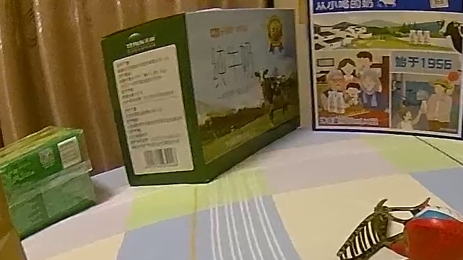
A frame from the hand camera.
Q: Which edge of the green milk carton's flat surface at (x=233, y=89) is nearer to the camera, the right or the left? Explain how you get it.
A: Normal (right, down, forward): x=0.85, y=-0.03, z=-0.53
Result: left
